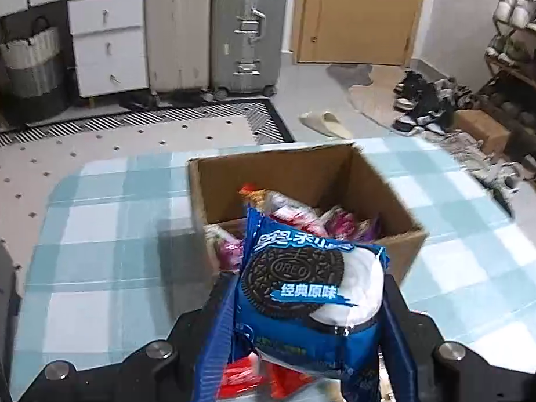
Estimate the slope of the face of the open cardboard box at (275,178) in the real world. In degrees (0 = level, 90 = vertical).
88 degrees
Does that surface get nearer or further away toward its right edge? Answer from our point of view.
further away
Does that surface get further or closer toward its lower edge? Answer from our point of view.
further
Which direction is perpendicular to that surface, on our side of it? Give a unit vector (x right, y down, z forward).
(0.23, 0.62, -0.75)
